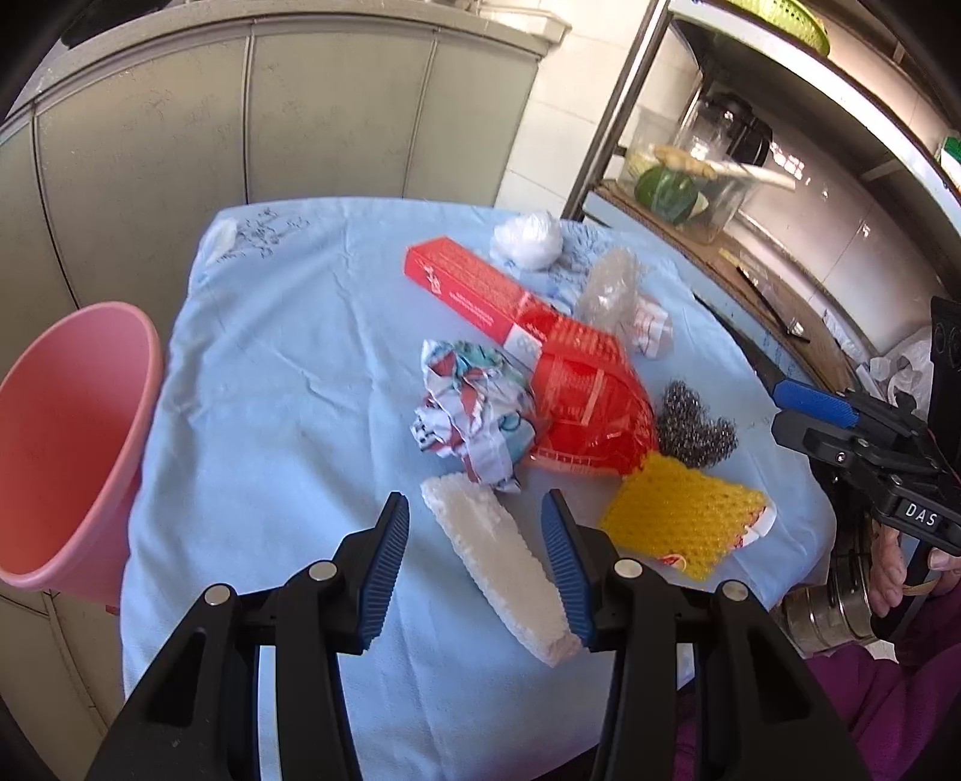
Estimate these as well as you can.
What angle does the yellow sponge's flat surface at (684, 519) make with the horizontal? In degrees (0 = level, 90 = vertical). 63°
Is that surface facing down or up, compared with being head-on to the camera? Down
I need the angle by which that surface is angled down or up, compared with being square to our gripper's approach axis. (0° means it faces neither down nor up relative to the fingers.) 4° down
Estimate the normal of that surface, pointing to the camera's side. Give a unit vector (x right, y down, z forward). x=-0.24, y=0.27, z=-0.93
